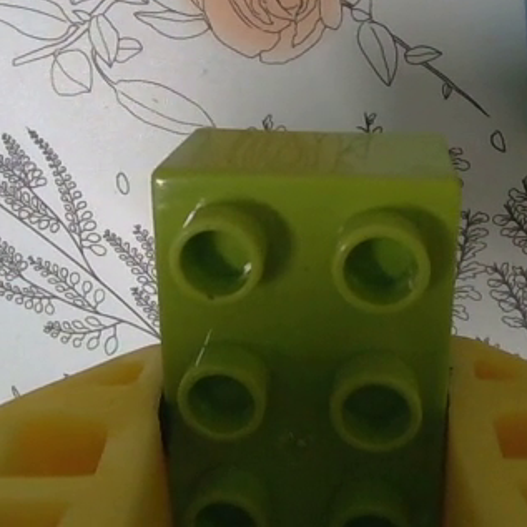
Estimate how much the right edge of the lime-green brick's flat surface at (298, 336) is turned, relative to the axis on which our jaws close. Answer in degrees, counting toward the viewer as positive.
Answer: 5
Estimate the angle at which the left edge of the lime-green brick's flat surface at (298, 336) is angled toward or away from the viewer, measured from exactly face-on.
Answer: 5 deg away from the viewer
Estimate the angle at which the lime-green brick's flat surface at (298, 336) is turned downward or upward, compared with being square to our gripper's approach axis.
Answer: 14 deg upward
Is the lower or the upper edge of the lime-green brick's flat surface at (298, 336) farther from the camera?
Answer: the lower edge
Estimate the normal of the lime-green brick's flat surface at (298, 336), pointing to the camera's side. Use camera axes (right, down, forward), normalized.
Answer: [-0.13, 0.39, -0.91]
